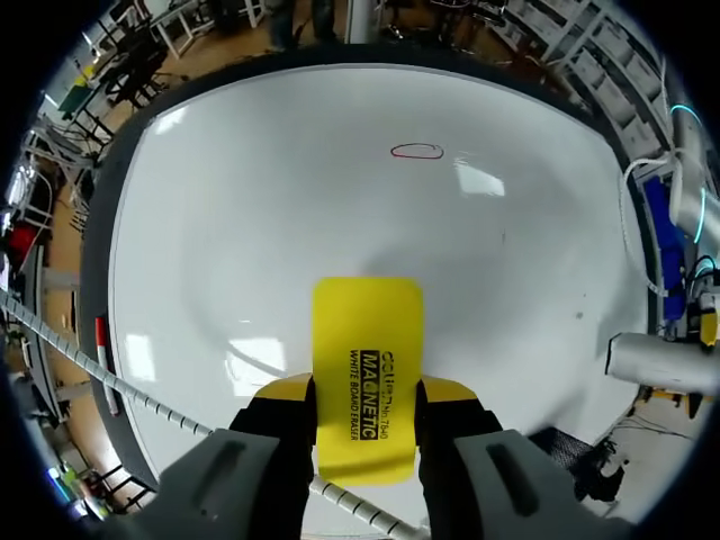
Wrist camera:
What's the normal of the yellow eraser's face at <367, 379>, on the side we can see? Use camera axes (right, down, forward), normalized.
(0.02, -0.19, -0.98)
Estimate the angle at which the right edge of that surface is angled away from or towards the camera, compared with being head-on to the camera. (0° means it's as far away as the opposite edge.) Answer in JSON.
{"direction": "away", "degrees": 3}
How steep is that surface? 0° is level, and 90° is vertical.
3°
